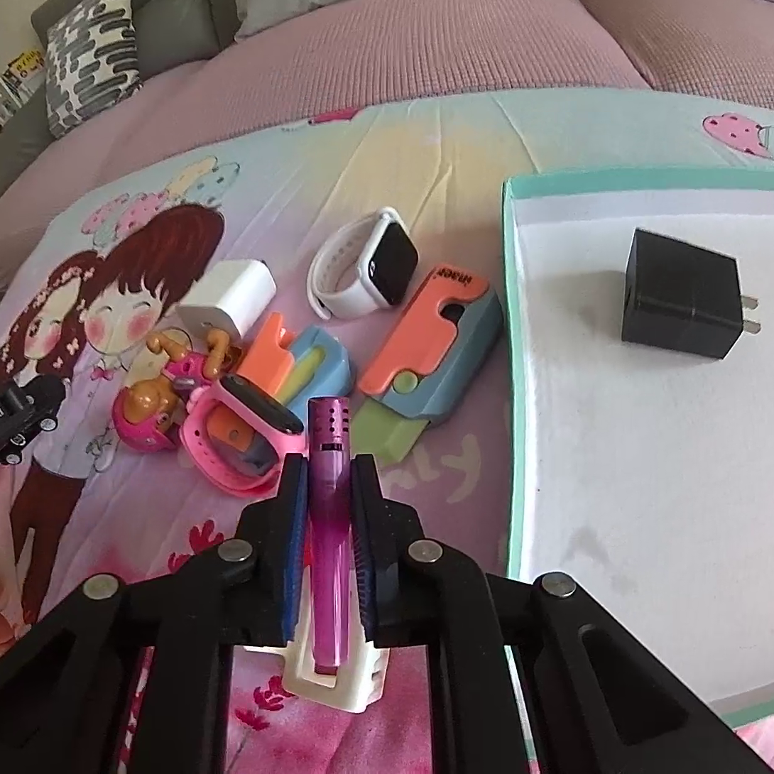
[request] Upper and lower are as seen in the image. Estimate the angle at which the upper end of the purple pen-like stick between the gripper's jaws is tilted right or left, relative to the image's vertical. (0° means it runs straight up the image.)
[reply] 0 degrees
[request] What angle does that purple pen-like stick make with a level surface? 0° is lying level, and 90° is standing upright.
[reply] 19 degrees
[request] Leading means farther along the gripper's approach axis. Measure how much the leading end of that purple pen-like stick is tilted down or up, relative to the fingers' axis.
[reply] 63 degrees up
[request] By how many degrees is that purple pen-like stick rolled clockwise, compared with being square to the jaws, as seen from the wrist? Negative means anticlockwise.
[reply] -1
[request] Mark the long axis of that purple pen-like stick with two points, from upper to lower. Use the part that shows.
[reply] 329,397 and 330,677
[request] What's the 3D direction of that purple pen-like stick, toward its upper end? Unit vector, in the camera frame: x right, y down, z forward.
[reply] [-0.03, -0.99, 0.13]
